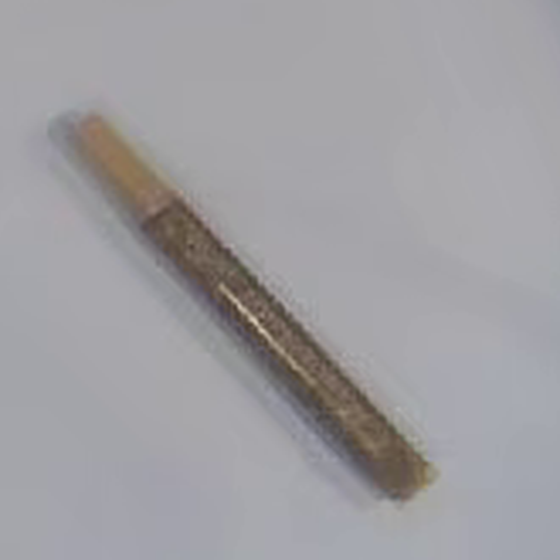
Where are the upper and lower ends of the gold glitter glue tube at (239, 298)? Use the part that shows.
(79, 119) and (415, 493)
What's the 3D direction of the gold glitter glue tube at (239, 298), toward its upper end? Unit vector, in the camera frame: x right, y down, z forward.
x=-0.63, y=-0.77, z=-0.11
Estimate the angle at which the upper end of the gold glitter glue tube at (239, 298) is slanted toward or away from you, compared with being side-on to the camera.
6° toward me.
